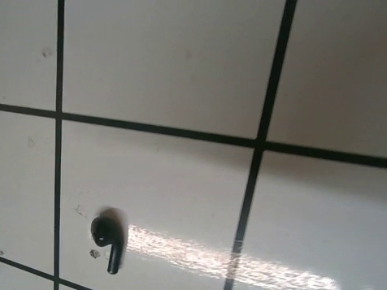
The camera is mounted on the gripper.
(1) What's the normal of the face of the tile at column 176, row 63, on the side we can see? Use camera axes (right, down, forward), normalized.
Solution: [-0.22, 0.12, -0.97]
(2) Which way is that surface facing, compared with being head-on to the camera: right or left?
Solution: Left.
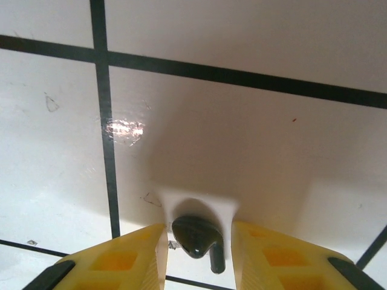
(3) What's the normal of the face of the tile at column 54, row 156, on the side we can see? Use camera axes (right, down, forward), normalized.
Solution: [-0.14, 0.50, -0.86]
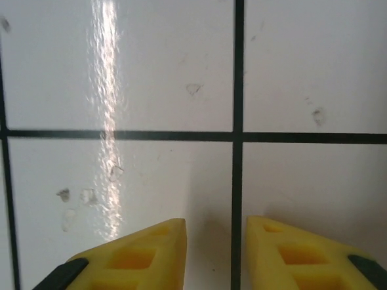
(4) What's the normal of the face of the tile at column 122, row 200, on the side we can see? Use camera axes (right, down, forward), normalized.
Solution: [-0.17, 0.15, -0.97]
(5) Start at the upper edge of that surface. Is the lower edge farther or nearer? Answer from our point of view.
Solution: Farther.
